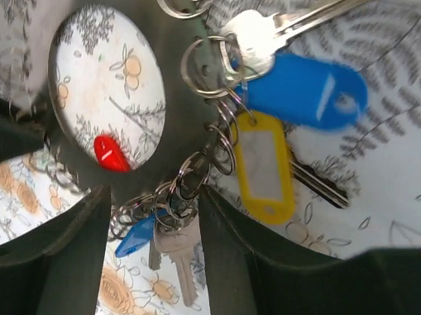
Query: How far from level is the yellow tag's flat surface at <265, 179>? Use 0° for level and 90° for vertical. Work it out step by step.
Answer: Normal (right, down, forward): x=-0.48, y=0.30, z=-0.82
Up: x=-0.48, y=0.32, z=-0.82
Result: 1°
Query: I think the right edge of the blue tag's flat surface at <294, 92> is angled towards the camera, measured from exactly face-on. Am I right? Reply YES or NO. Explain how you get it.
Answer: Normal (right, down, forward): x=-0.53, y=0.19, z=-0.83
Result: YES
